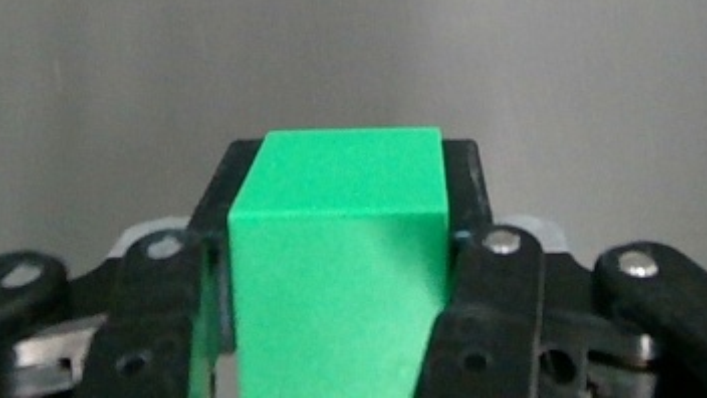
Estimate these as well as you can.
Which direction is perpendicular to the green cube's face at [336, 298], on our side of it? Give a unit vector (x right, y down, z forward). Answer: x=-0.02, y=0.37, z=-0.93
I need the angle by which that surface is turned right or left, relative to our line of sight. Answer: Left by 3 degrees
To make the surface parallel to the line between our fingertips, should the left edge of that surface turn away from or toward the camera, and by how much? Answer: Turn it away from the camera by 2 degrees
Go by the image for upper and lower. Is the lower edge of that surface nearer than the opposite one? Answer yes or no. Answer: No
